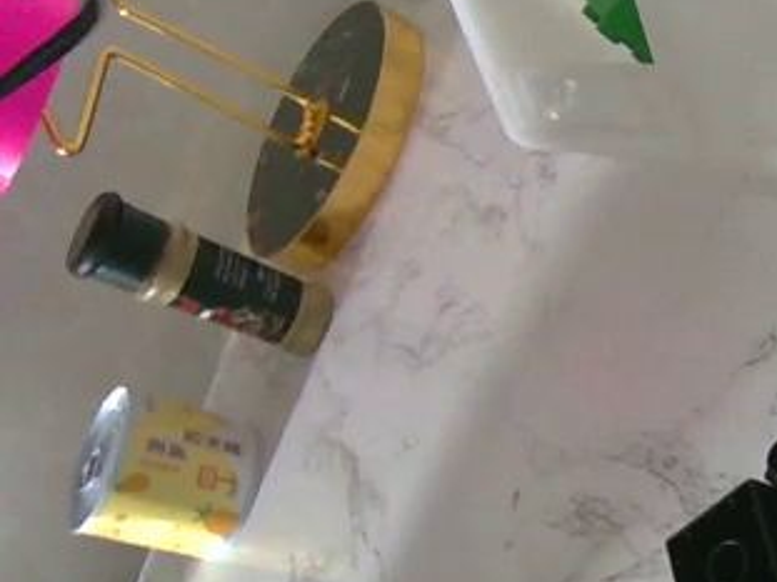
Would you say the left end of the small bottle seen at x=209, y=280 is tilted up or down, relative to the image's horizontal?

Up

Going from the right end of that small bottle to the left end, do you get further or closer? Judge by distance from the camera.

Closer

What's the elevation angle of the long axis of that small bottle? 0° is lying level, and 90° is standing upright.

90 degrees

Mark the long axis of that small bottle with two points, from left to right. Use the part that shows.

x=76, y=230 and x=327, y=325

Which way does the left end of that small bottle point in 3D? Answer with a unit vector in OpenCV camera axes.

x=-0.85, y=-0.36, z=-0.37

